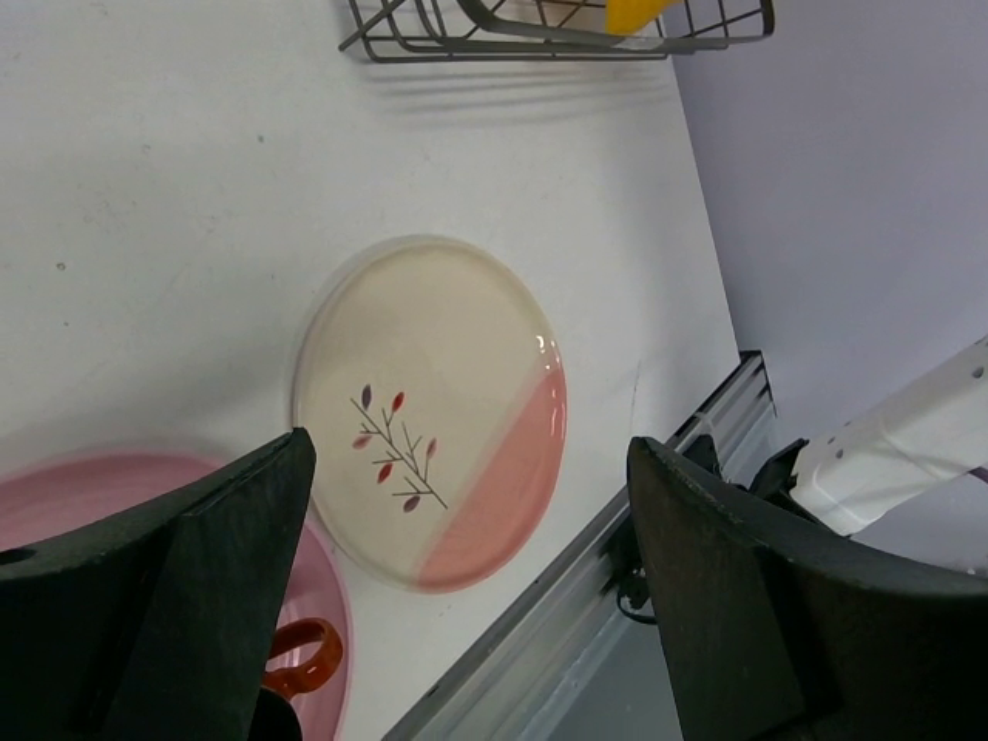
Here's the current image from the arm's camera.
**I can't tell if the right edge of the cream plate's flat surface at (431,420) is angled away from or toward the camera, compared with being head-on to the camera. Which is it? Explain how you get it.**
Normal (right, down, forward): x=0.71, y=-0.06, z=-0.70
Result: away from the camera

